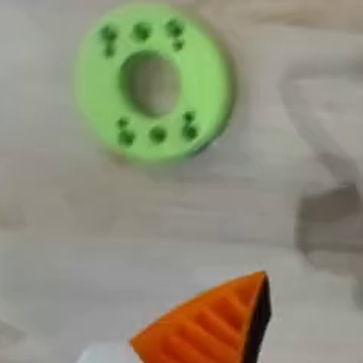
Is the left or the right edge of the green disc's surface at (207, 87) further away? left
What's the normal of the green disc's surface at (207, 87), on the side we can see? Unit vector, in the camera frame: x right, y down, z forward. (-0.31, 0.10, -0.95)
